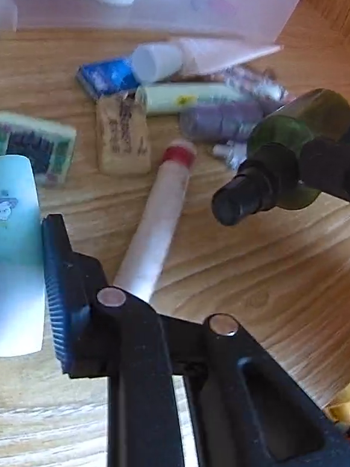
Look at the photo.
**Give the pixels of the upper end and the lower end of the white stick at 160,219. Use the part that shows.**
183,139 and 131,296

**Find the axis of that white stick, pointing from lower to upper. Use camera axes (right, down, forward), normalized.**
[0.25, -0.84, 0.48]

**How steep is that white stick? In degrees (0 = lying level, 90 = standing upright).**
4 degrees.

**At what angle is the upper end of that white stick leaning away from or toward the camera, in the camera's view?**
32 degrees away.

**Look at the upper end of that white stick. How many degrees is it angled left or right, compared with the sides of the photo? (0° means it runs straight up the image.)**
18 degrees right.

